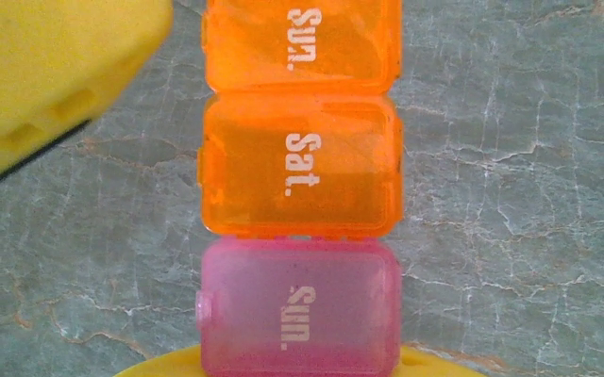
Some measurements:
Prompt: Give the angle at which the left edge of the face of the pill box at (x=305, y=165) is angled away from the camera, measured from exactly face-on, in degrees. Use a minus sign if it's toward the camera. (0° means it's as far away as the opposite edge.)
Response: 4

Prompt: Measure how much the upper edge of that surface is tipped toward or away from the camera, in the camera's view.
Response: 10 degrees away

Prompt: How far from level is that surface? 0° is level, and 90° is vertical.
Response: 11 degrees

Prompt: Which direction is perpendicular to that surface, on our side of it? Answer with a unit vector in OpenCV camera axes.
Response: [-0.08, -0.11, -0.99]

